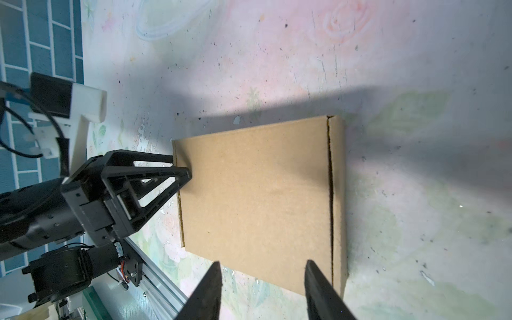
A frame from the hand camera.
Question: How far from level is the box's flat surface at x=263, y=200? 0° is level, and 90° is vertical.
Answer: 1 deg

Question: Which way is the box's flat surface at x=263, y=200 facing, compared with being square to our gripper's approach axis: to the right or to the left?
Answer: to the left

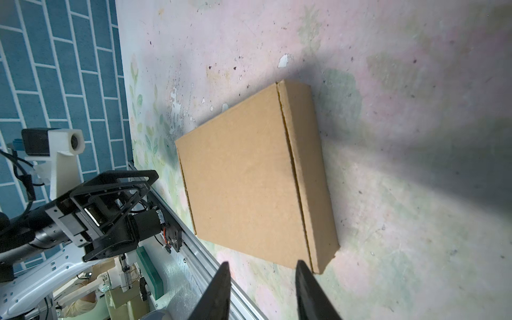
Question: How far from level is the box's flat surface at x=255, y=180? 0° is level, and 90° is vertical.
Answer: 1 deg

